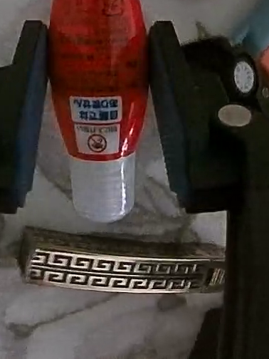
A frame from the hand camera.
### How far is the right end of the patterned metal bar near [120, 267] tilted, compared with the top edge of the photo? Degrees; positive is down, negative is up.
5

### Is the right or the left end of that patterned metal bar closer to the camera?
Left.

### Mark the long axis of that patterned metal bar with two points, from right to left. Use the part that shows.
[224, 270] and [17, 252]

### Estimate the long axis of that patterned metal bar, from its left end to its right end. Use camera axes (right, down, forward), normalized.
(0.91, 0.16, 0.39)

